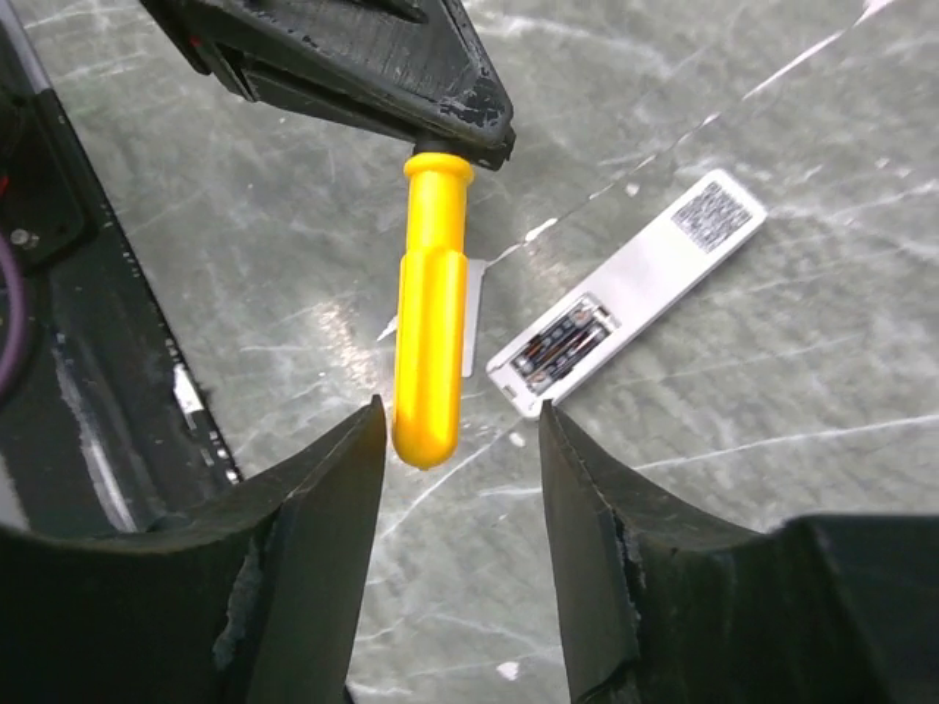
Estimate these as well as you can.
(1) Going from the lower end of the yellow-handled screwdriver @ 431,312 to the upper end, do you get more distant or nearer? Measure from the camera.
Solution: more distant
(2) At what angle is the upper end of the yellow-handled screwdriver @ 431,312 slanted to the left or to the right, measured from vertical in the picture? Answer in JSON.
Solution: {"direction": "right", "degrees": 3}
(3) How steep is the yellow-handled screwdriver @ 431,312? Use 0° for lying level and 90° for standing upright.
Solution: 2°
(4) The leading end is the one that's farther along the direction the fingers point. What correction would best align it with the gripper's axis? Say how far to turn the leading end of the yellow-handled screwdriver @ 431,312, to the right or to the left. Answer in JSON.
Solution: {"turn": "left", "degrees": 2}
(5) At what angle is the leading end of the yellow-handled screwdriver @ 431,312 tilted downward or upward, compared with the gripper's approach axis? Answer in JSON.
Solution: {"direction": "up", "degrees": 27}
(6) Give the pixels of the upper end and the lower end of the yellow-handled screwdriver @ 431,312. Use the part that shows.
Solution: 440,151 and 422,468
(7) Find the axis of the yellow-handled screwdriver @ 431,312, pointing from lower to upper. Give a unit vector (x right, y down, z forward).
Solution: [0.04, -0.98, 0.21]
